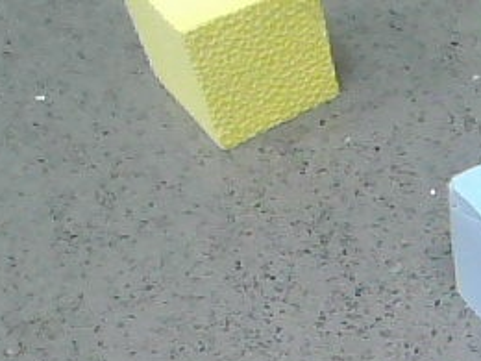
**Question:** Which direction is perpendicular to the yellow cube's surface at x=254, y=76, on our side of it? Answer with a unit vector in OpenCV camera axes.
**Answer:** (0.46, 0.55, -0.70)

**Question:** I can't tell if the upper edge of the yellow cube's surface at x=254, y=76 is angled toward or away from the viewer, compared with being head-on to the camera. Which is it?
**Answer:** Toward the viewer

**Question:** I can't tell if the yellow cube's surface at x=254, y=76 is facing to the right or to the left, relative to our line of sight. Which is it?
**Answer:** To the right

